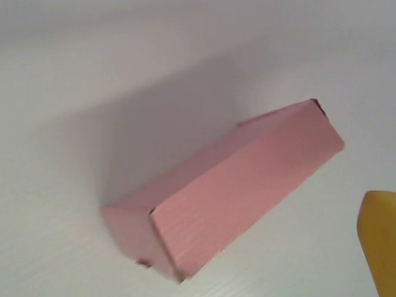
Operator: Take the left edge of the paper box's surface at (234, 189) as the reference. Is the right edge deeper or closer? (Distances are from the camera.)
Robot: deeper
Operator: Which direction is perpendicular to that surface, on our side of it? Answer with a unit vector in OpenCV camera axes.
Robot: [0.42, -0.15, -0.89]
